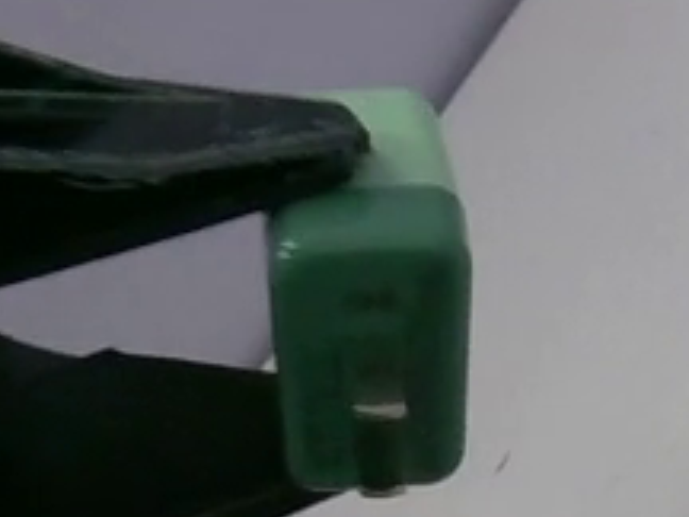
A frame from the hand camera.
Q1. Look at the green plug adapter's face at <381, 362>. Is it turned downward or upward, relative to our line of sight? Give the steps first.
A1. Normal (right, down, forward): (0.04, 0.45, -0.89)
Result: Down

